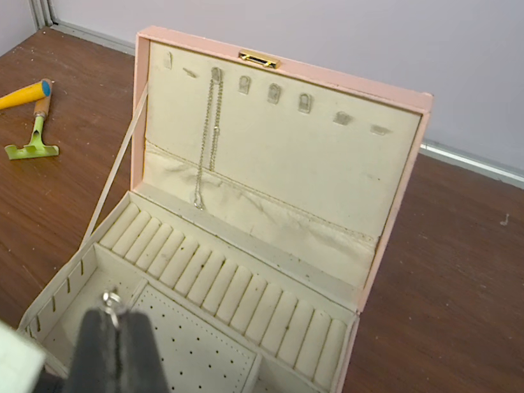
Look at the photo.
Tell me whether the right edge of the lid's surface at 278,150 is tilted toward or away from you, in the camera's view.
toward me
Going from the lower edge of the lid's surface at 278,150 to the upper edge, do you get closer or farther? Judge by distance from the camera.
closer
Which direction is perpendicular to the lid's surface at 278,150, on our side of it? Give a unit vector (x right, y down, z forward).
[-0.35, 0.56, -0.75]
